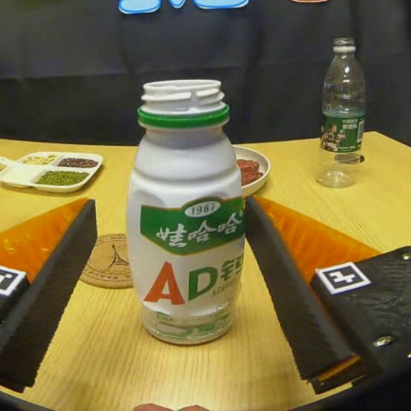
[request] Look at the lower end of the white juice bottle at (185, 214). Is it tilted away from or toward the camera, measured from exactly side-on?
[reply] Away from the camera
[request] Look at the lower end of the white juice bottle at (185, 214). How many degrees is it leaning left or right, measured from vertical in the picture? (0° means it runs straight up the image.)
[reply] 0°
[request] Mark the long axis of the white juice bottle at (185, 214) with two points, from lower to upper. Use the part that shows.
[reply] (185, 344) and (183, 80)
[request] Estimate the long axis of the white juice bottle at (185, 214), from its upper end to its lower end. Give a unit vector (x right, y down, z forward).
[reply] [0.00, 0.92, 0.38]
